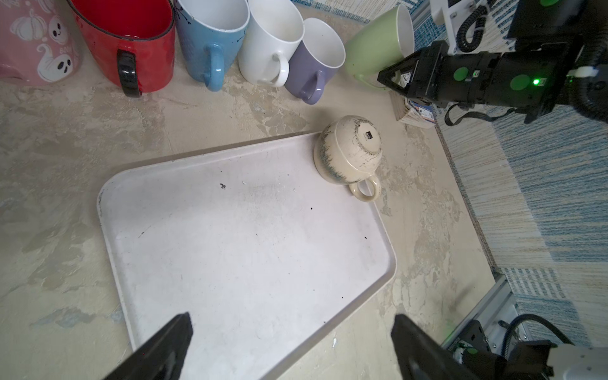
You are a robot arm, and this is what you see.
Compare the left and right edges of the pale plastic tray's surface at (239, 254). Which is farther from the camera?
right
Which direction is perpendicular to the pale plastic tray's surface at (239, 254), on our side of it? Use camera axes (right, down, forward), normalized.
[0.50, -0.26, -0.83]
